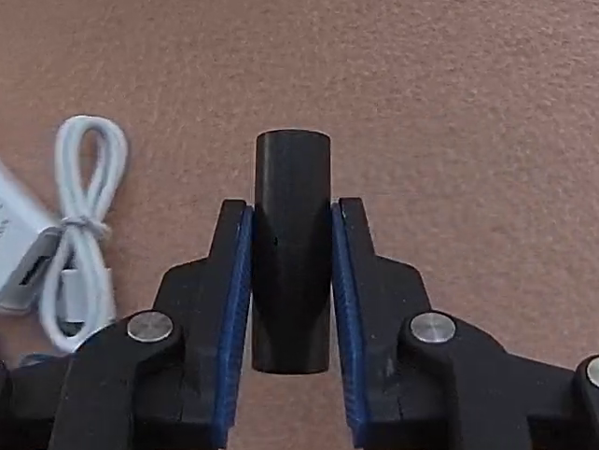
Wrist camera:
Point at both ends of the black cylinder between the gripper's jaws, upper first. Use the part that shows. (298, 130) and (286, 374)
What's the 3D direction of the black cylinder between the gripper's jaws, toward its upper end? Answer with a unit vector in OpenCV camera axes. [0.04, -1.00, 0.02]
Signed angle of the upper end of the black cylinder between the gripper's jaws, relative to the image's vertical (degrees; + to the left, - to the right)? -3
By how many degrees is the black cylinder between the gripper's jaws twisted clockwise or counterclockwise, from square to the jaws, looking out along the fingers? CW by 3°
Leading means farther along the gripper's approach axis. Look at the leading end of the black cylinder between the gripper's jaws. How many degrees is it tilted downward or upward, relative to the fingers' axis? up by 58°
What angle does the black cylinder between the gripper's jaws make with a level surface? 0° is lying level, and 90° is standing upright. 10°
